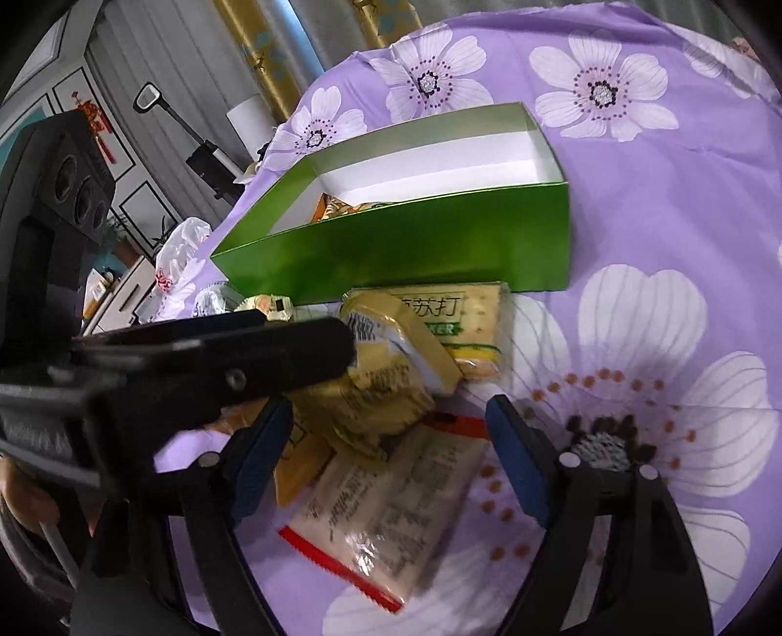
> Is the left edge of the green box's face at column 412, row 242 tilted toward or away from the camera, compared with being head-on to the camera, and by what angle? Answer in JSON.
{"direction": "away", "degrees": 15}
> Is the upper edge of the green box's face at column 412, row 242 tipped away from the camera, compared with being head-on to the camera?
No.
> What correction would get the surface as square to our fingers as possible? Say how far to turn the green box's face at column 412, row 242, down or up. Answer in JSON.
{"turn": "up", "degrees": 40}
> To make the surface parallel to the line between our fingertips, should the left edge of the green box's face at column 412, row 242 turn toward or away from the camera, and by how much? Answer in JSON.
{"turn": "toward", "degrees": 14}
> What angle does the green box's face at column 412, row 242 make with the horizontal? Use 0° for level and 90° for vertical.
89 degrees.
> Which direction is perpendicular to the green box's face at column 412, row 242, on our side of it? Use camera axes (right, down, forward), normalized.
[-0.25, 0.79, -0.56]
